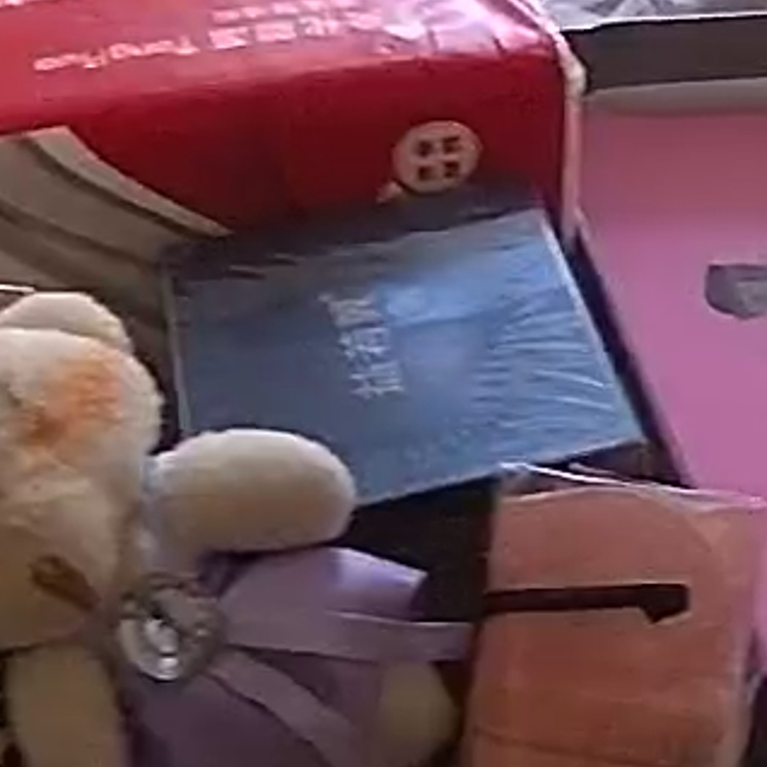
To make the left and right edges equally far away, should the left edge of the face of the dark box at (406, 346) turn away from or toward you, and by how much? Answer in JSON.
{"turn": "toward", "degrees": 7}
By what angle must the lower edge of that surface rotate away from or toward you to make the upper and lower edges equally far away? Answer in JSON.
{"turn": "away", "degrees": 46}
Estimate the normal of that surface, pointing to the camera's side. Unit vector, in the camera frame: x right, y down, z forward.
(-0.09, -0.70, -0.71)
